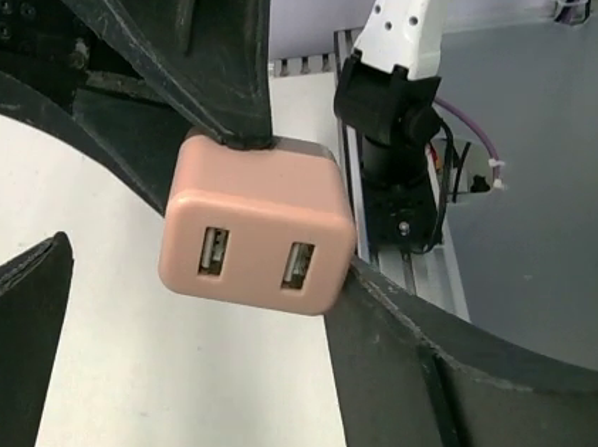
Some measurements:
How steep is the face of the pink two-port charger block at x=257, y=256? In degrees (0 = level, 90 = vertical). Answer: 66°
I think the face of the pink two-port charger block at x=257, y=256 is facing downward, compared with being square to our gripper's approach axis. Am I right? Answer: No
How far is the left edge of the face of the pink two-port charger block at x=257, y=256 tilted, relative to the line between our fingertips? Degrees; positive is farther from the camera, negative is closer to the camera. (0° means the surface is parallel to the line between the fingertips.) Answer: 3
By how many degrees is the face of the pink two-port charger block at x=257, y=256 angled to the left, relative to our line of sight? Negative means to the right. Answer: 0
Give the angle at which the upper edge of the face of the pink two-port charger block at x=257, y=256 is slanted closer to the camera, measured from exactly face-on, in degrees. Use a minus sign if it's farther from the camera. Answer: 31
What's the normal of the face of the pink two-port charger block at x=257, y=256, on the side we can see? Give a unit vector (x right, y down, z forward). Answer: x=0.06, y=0.46, z=-0.89
